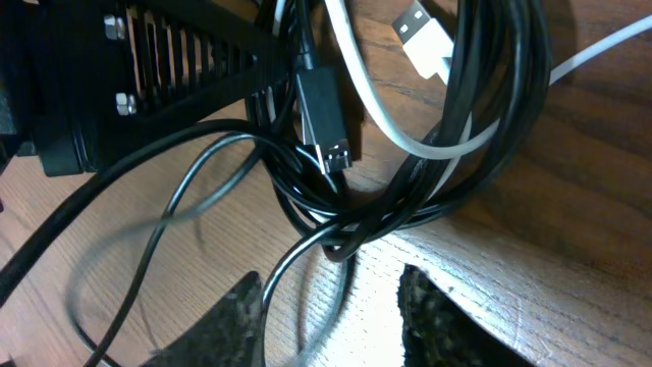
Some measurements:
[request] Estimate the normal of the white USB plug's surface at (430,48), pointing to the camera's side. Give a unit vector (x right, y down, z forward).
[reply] (-0.66, 0.20, -0.72)
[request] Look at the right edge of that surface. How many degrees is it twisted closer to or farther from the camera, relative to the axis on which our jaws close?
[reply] 42° closer
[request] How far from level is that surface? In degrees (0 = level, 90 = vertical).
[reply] 13°
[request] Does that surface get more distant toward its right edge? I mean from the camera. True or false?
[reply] False
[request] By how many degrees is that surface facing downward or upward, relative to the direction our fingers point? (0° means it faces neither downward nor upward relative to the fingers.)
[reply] 9° up
